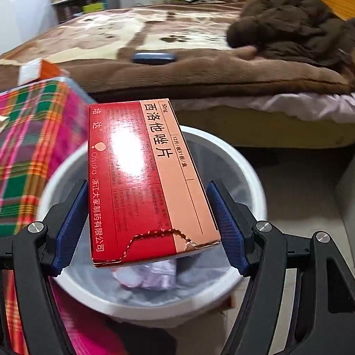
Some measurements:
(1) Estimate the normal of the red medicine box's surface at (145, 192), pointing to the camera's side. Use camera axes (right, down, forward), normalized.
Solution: x=0.13, y=-0.53, z=-0.84
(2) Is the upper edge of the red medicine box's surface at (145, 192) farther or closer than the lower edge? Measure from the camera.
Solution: farther
